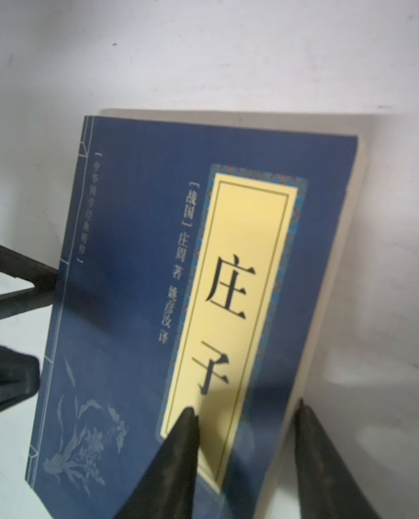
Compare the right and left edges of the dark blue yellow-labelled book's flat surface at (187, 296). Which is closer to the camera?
Right.

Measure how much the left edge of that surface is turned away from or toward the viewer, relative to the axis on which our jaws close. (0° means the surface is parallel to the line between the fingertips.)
32° away.

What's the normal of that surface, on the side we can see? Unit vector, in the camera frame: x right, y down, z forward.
[-0.61, -0.02, -0.79]

